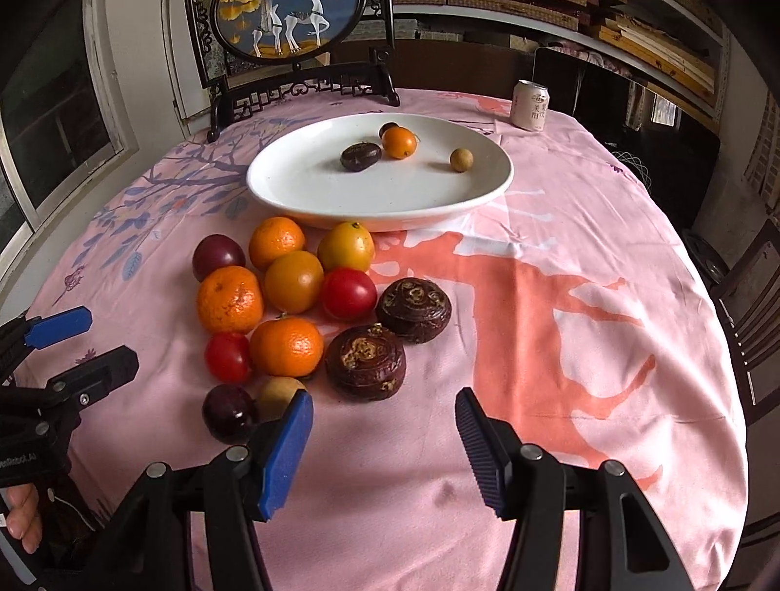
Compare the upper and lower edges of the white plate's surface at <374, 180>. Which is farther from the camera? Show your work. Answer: Normal (right, down, forward): (-0.02, -0.60, -0.80)
Result: upper
